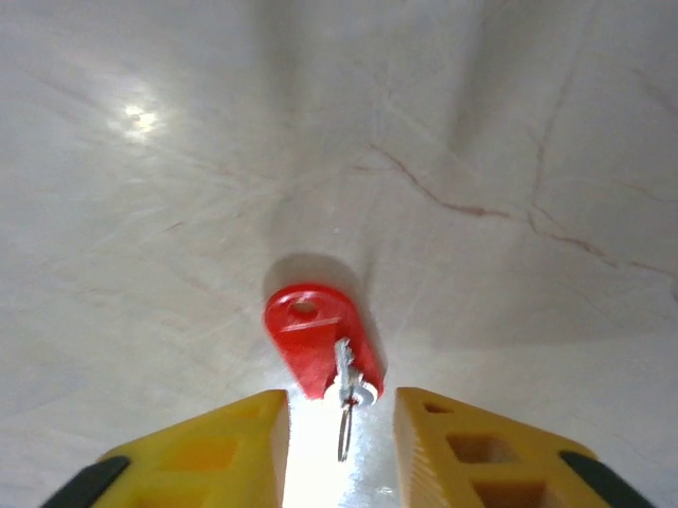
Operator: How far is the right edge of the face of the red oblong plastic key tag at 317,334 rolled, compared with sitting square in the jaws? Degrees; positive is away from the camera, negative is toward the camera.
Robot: -2
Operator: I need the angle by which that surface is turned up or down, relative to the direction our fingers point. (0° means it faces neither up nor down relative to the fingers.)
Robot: Down by 14 deg.
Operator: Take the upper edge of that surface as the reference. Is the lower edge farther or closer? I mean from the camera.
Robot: Farther.
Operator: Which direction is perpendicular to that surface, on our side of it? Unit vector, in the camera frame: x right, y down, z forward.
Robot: [-0.03, 0.64, -0.77]
